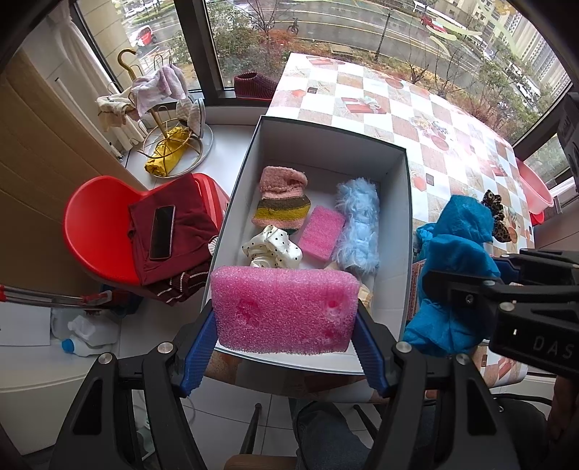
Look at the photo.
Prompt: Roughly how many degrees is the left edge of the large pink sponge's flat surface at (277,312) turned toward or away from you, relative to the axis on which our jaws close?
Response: Away from me by 1 deg

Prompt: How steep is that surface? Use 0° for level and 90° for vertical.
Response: 22 deg

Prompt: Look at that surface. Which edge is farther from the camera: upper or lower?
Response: The lower edge

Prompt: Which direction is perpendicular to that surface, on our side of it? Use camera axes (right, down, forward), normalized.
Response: [0.02, 0.09, -1.00]

